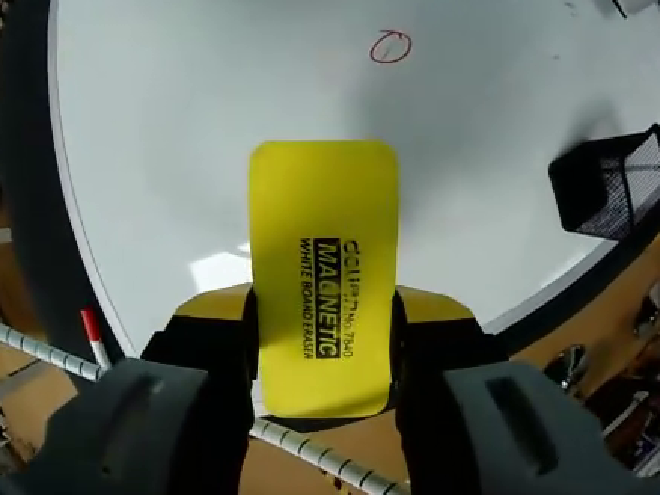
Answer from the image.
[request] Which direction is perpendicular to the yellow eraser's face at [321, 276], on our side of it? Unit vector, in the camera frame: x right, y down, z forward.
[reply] [0.07, 0.15, -0.99]
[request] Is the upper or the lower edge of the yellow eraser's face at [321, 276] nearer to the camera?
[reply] Upper
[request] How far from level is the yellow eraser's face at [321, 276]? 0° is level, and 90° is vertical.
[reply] 5°
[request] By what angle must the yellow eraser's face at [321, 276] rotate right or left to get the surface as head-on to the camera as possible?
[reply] Turn it 2° left
